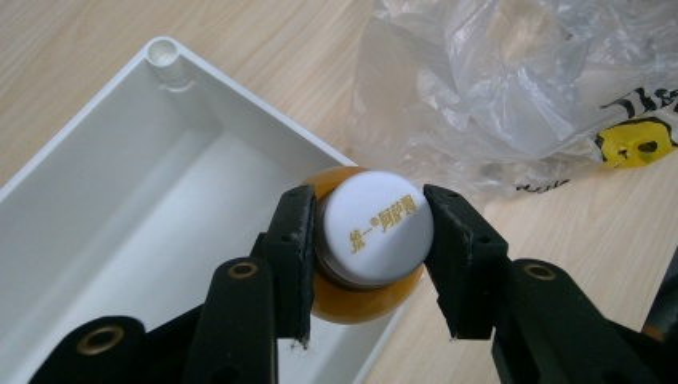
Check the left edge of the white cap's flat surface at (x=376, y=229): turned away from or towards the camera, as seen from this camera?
Towards the camera
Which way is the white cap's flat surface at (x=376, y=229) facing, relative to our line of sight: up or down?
Up
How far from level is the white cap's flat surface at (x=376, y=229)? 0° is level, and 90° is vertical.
7°
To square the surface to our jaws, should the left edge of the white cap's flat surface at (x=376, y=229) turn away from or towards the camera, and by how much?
Turn it 11° away from the camera
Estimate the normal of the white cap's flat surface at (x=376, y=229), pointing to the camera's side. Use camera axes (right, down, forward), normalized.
x=0.20, y=-0.27, z=-0.94
